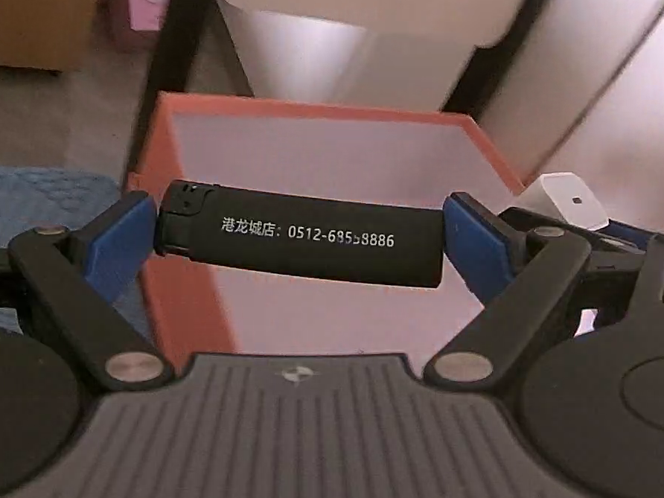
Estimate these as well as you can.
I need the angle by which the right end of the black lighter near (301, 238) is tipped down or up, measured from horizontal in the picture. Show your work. Ends: right (443, 257); left (160, 211)
Result: 9° down.
